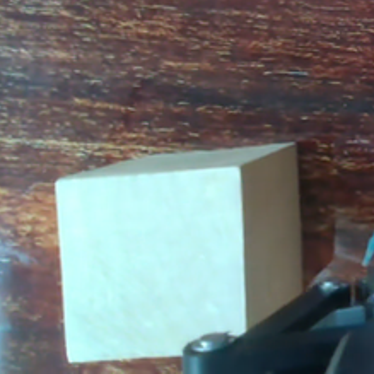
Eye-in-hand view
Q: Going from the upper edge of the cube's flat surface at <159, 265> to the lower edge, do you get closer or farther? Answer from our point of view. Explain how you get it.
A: Normal (right, down, forward): (-0.40, 0.16, -0.90)
Result: farther
